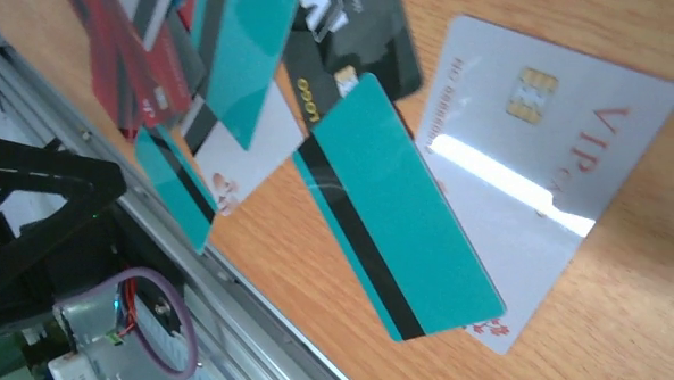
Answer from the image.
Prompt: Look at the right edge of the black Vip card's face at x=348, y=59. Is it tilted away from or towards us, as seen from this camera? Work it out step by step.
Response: Normal (right, down, forward): x=-0.68, y=0.27, z=-0.68
Result: Towards.

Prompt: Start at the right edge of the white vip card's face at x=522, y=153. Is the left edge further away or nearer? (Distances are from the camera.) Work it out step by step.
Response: Normal (right, down, forward): x=-0.69, y=0.27, z=-0.67
Result: Further away.

